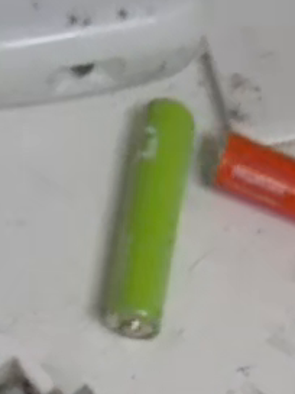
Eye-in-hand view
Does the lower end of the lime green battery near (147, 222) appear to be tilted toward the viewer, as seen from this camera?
yes
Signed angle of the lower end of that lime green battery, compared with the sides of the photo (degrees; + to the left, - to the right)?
12
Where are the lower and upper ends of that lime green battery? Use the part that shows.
(122, 335) and (174, 99)
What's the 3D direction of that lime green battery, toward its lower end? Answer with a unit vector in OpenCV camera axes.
[-0.23, 0.82, -0.53]
